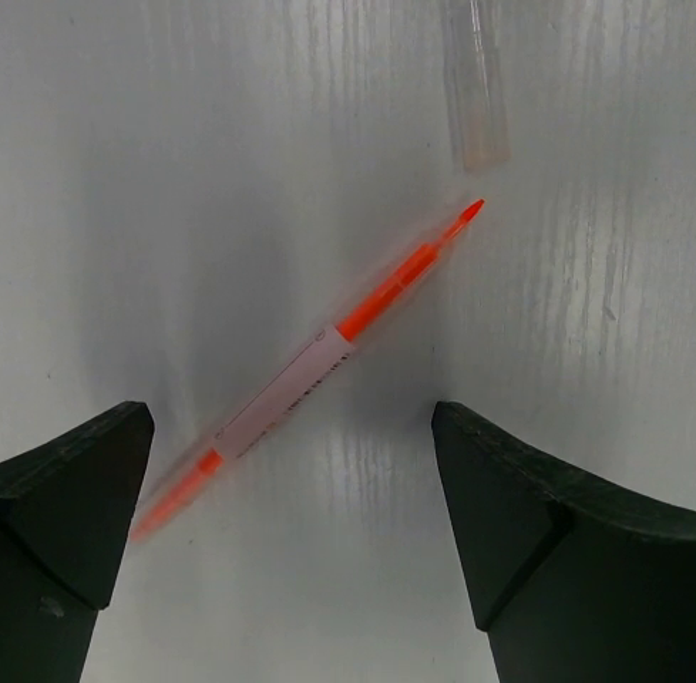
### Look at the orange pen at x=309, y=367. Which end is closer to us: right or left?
Right.

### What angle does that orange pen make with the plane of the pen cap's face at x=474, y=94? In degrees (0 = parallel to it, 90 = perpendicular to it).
0 deg.

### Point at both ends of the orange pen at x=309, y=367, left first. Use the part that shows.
x=131, y=538 and x=483, y=200

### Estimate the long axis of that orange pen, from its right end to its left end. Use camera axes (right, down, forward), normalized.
[-0.70, 0.67, 0.25]

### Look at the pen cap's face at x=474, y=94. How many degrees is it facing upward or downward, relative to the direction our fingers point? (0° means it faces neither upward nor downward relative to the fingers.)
Up by 32 deg.

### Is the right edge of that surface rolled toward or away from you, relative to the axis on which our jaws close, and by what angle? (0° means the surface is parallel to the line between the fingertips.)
Toward by 6 deg.

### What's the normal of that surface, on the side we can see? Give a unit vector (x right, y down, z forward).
[-0.04, 0.32, -0.95]

